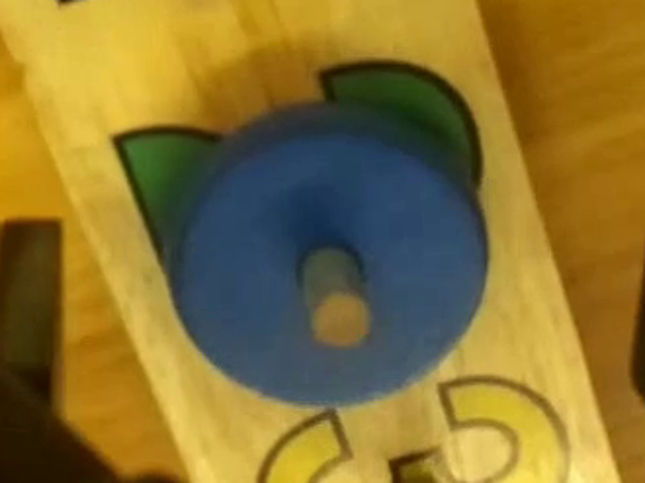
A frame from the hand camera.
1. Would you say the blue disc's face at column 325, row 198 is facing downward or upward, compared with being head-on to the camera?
Downward.
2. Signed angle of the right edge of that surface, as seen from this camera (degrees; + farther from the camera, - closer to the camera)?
5
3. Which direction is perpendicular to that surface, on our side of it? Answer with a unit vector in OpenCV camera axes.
[0.08, 0.43, -0.90]
